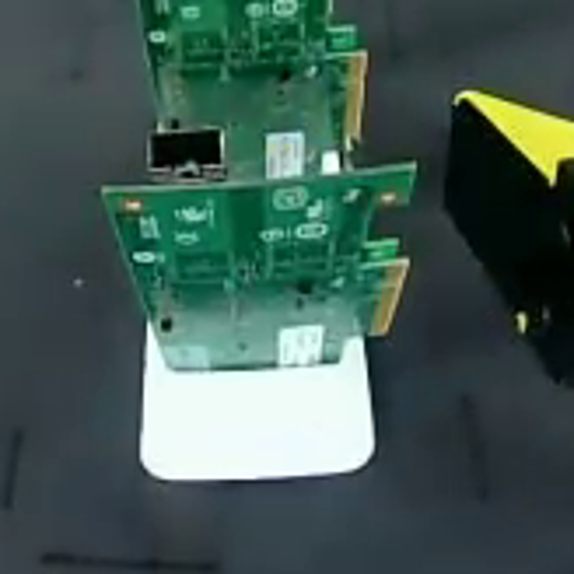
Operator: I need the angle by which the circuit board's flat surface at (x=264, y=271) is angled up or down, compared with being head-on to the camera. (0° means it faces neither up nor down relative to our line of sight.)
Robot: Down by 62 deg.
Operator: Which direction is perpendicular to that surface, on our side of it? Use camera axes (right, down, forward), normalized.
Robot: x=0.08, y=0.89, z=-0.44
